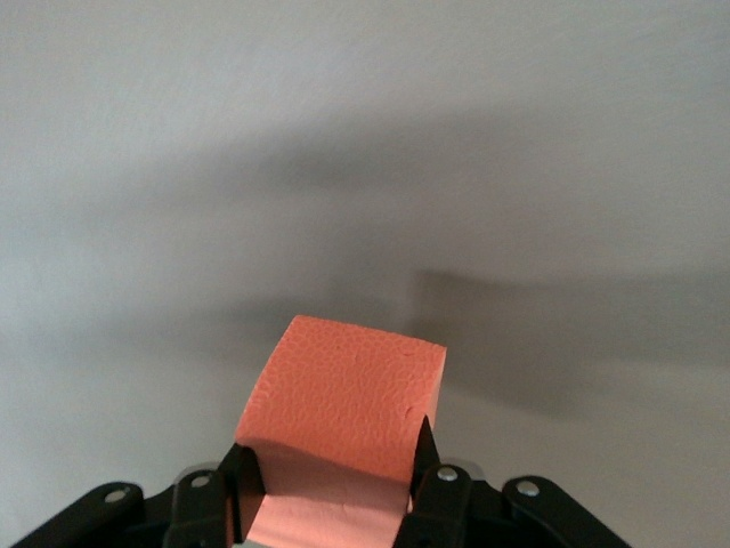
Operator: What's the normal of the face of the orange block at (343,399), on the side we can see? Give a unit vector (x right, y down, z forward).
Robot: [0.01, -0.79, -0.62]
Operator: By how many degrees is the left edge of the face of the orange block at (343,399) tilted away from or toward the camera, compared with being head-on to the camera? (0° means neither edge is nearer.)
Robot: 2 deg away.
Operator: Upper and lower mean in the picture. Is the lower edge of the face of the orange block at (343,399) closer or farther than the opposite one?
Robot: Closer.
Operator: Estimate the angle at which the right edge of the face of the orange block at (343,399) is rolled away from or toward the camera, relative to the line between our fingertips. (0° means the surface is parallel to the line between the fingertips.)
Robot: 1 deg away.
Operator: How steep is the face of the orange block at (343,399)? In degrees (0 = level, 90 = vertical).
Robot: 77 deg.
